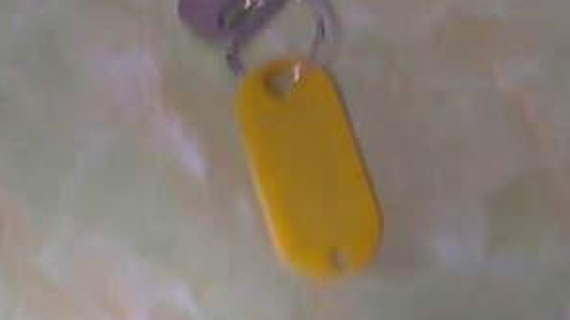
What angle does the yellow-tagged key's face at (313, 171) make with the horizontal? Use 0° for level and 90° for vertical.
5 degrees
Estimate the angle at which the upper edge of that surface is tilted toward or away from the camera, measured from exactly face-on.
away by 14 degrees
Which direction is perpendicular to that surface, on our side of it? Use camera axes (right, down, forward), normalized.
x=-0.06, y=-0.25, z=-0.96
